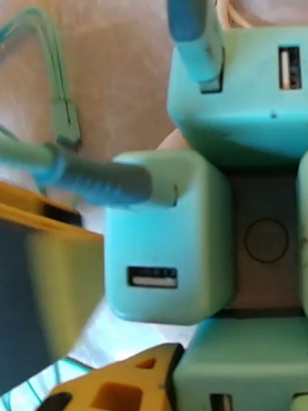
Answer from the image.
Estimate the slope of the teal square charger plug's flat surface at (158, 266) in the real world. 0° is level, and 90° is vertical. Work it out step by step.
Normal (right, down, forward): [-0.34, -0.07, -0.94]
Up: [-0.45, 0.02, -0.89]
Result: 8°.
